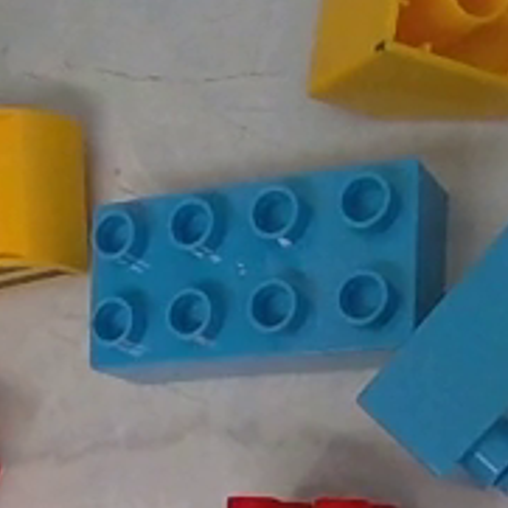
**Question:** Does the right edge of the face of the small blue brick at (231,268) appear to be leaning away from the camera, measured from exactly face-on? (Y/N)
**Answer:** N

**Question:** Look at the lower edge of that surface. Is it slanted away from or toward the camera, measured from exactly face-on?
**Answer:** toward

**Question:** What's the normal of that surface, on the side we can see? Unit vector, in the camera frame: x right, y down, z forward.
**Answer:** (-0.40, -0.28, -0.87)

